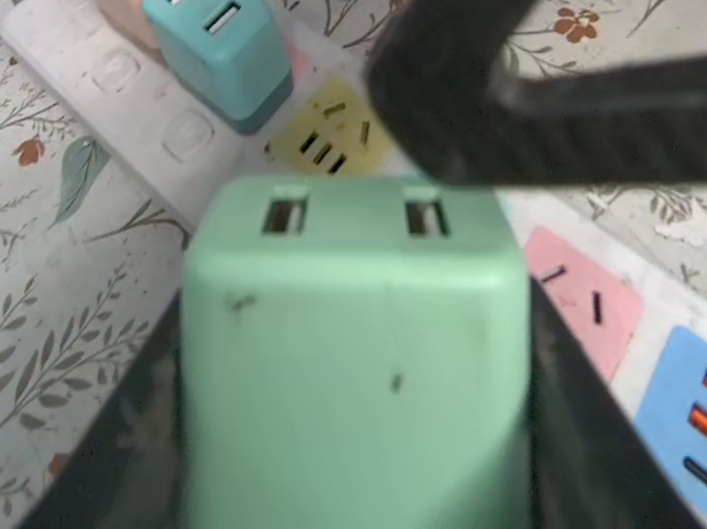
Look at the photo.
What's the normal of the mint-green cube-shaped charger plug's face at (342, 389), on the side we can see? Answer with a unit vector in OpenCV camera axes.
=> [-0.02, 0.42, -0.91]
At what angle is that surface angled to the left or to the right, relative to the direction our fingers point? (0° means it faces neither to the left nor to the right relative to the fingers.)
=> 2° left
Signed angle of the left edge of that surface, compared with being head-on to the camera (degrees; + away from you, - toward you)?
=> 3
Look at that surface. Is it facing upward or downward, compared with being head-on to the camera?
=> down
